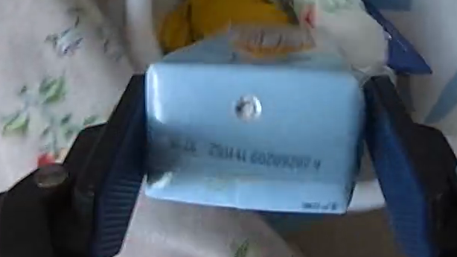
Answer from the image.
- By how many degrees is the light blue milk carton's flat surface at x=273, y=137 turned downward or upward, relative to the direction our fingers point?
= Upward by 30 degrees.
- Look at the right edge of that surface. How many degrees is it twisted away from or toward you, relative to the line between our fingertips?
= Away from me by 6 degrees.
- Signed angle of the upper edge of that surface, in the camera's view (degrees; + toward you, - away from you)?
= 6
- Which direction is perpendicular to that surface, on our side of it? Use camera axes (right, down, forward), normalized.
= x=0.05, y=0.09, z=-0.99
